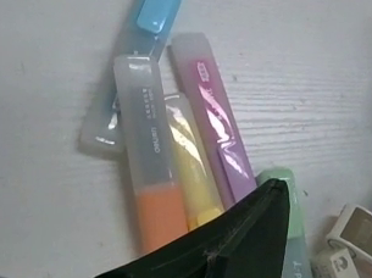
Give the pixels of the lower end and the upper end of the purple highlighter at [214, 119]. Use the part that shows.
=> [242, 203] and [184, 33]
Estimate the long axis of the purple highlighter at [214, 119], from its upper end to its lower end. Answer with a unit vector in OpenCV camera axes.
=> (0.29, 0.93, -0.22)
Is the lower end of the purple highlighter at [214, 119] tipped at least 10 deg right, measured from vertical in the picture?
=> yes
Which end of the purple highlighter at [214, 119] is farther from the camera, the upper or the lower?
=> upper
